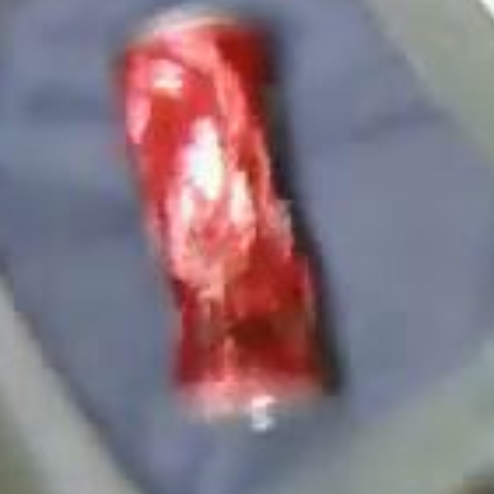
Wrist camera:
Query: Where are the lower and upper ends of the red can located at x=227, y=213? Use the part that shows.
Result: x=273, y=417 and x=188, y=8
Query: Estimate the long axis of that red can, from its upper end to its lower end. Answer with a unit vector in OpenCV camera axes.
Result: x=0.22, y=0.96, z=-0.15
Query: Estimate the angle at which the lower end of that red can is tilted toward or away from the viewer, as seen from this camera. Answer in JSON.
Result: {"direction": "toward", "degrees": 10}
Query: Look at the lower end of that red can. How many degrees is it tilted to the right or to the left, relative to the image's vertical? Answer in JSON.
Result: {"direction": "right", "degrees": 12}
